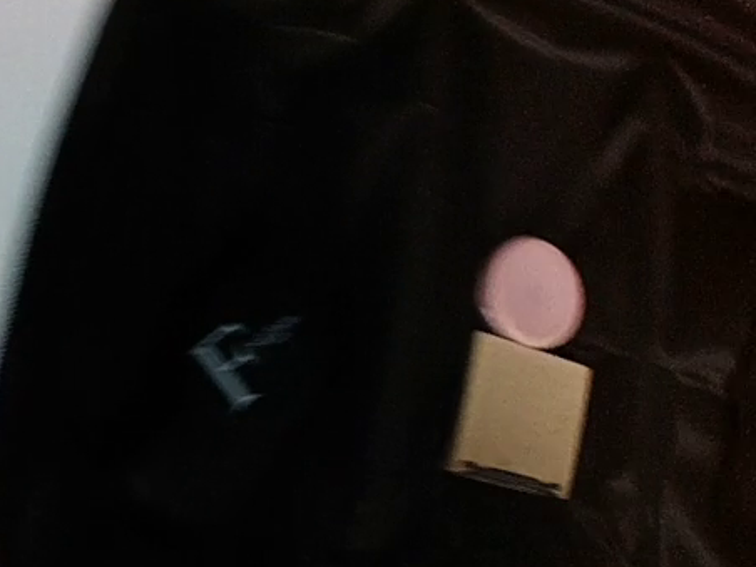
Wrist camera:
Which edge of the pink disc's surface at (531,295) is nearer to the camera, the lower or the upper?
the lower edge
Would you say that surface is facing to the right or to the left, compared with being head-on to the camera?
to the right
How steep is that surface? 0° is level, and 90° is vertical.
2°
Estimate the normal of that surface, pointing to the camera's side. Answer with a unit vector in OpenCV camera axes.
[0.21, -0.24, -0.95]
